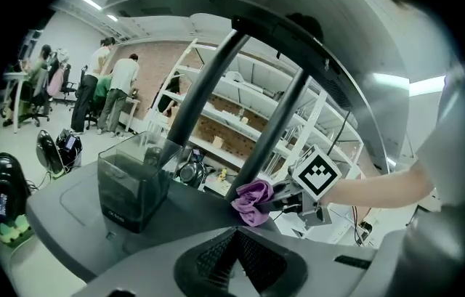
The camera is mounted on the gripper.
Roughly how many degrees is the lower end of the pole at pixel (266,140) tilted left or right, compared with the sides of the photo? 31° left
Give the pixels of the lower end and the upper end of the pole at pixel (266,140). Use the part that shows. (228,201) and (307,71)
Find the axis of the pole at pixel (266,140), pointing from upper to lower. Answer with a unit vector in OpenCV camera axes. [-0.49, 0.87, 0.06]
